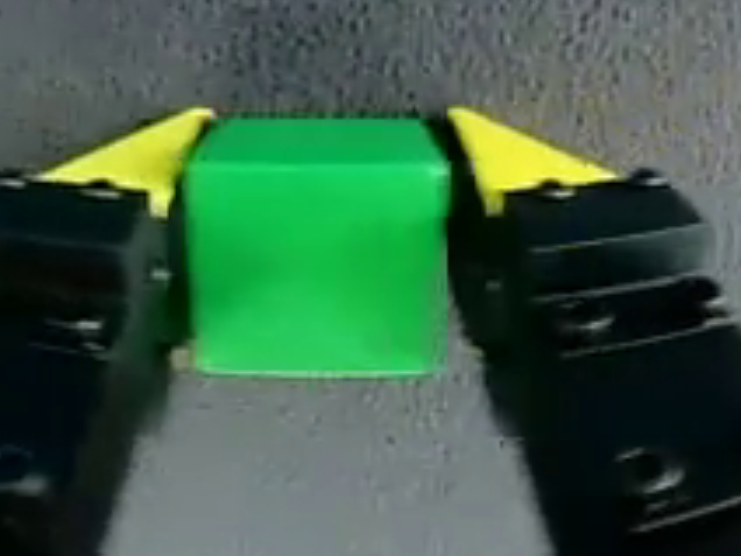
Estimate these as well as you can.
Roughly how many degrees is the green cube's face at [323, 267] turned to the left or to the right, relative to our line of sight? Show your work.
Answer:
Normal (right, down, forward): x=0.10, y=0.40, z=-0.91
Result: Right by 2°.
